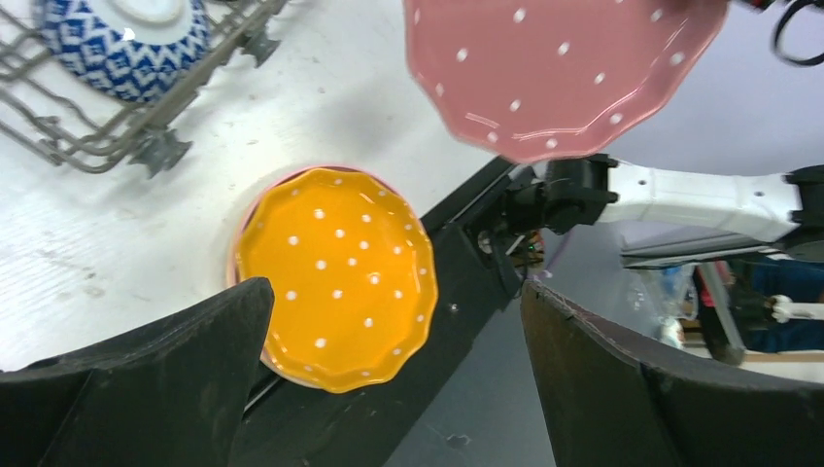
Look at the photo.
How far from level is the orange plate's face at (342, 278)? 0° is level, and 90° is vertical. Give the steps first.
Normal (right, down, forward): [0.59, -0.20, -0.78]
Up: [0.63, -0.19, -0.75]
Result: 3 degrees

